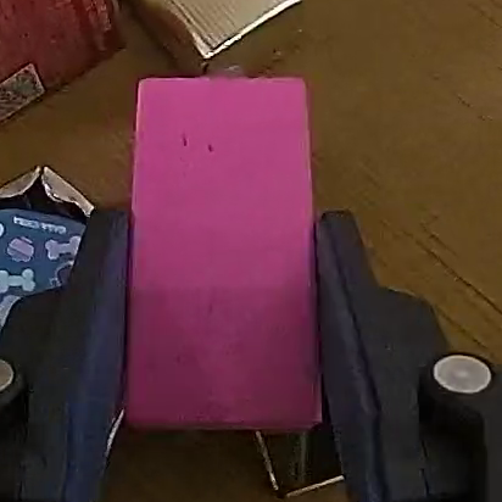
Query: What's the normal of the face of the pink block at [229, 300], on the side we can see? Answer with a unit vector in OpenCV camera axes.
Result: [0.05, -0.26, -0.96]
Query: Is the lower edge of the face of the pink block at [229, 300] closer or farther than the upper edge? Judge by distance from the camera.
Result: Closer
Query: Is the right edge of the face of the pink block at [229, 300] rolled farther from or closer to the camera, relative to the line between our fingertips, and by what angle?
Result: 1 degree farther from the camera
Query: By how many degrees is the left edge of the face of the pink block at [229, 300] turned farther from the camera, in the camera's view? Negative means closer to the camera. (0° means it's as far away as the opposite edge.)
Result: -2
